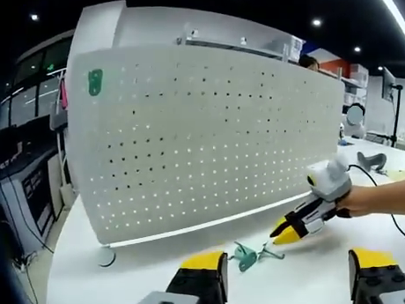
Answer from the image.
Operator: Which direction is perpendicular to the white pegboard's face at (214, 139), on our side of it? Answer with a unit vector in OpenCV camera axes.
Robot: (0.27, 0.23, -0.93)
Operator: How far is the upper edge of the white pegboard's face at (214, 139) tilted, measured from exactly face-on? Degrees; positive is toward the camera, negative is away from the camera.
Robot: 11
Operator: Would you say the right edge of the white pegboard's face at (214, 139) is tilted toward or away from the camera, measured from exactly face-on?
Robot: away from the camera
